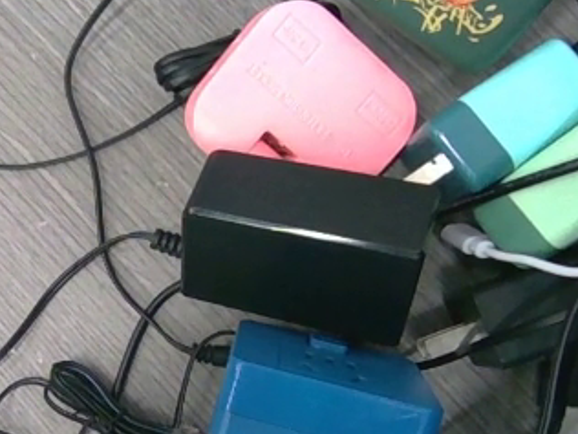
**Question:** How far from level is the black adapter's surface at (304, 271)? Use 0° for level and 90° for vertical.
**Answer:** 50°

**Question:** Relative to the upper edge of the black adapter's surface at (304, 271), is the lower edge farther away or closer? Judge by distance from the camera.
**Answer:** farther away

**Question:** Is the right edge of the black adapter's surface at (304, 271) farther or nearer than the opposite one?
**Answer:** nearer

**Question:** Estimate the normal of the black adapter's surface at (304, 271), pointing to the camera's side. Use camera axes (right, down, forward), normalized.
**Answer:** (-0.22, 0.63, -0.75)

